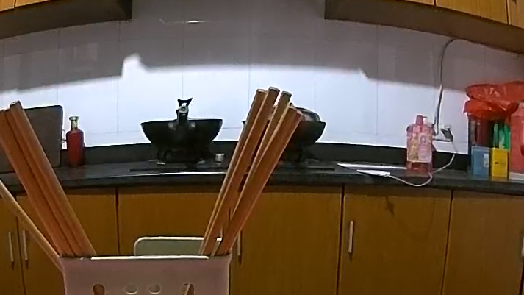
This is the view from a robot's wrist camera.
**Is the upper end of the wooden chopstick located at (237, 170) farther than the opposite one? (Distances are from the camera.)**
No.

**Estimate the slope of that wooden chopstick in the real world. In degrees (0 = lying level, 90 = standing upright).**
66 degrees.

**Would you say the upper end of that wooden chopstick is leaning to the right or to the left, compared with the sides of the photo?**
Right.

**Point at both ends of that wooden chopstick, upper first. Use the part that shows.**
(271, 87) and (205, 255)

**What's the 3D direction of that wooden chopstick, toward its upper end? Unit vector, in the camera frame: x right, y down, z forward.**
x=0.37, y=-0.90, z=-0.23

